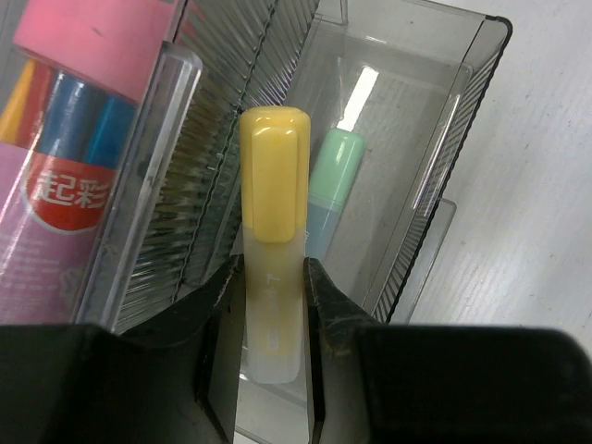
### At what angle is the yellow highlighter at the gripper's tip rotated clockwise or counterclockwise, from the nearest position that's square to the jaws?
1° clockwise

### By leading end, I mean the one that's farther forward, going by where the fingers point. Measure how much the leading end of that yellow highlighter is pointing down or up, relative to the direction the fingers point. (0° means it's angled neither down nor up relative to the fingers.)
66° up

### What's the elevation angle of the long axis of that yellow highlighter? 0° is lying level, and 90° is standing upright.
24°

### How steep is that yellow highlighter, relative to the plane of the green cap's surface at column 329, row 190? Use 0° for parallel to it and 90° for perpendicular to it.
24°

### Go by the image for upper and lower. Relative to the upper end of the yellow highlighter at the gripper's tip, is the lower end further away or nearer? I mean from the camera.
Further away

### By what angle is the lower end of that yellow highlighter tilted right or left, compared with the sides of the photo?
0°

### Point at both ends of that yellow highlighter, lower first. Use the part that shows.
column 275, row 383 and column 273, row 106

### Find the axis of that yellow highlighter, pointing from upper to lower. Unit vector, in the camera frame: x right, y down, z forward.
[-0.02, 0.89, 0.45]

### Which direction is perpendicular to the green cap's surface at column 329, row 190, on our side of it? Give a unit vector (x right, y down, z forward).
[-0.17, 0.03, -0.98]

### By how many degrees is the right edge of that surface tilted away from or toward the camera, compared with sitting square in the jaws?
10° toward

